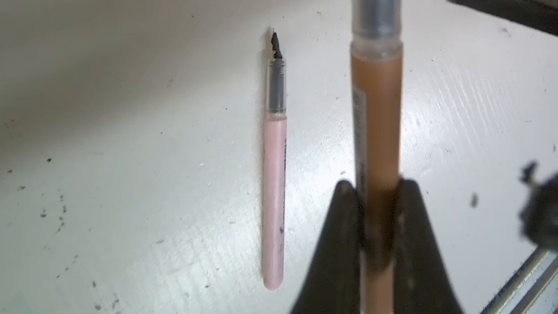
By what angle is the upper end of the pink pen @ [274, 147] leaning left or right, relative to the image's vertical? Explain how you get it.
Ends: upper [277, 32]; lower [271, 289]
Result: 1 degree right

